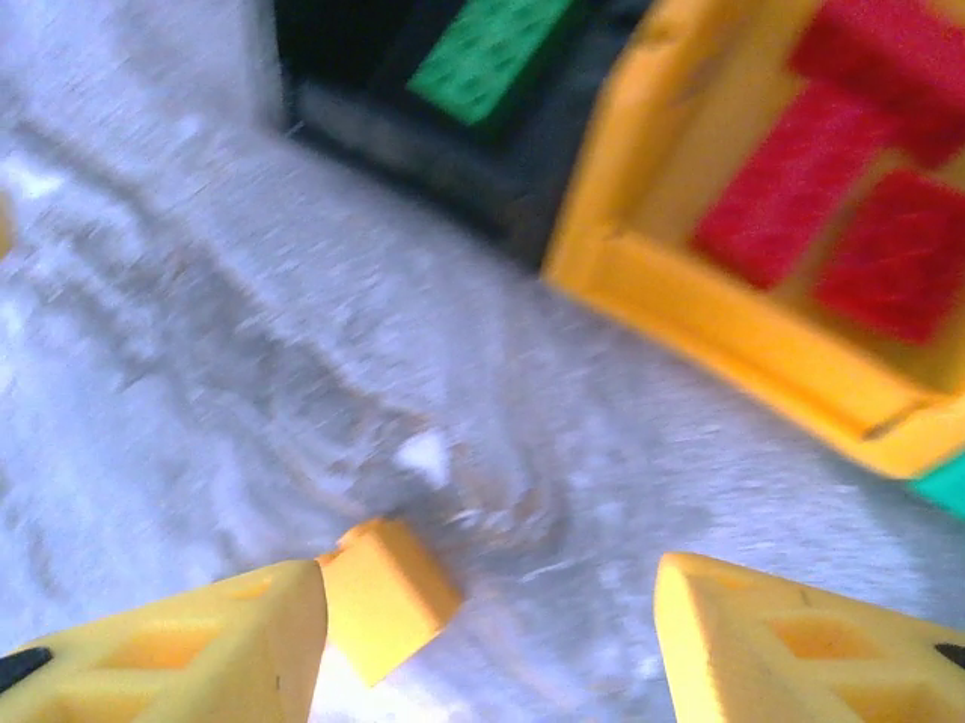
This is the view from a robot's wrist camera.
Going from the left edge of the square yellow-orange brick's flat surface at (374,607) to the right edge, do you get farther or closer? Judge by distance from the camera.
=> closer
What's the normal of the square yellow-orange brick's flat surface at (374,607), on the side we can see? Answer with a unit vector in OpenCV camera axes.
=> x=-0.20, y=-0.15, z=-0.97
